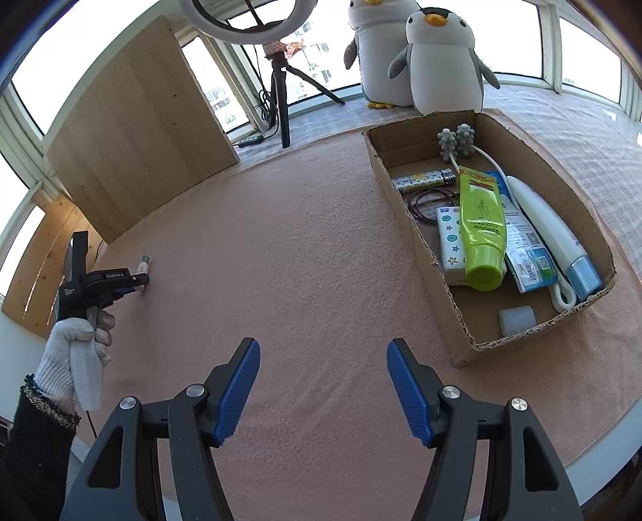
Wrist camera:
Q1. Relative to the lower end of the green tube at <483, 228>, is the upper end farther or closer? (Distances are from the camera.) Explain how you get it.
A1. Ends: upper <475, 165>; lower <485, 291>
Axis, lower to upper (right, down, forward): x=0.43, y=-0.69, z=0.58
Result: farther

